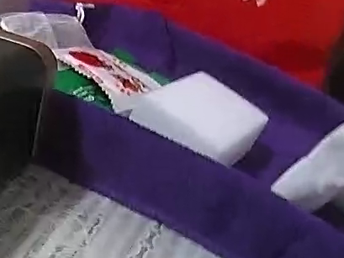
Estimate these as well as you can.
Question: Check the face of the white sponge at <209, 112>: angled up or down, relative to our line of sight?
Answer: Up

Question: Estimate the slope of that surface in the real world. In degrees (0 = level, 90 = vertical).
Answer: 7 degrees

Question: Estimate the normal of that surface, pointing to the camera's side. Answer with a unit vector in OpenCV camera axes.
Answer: x=0.40, y=-0.80, z=-0.46

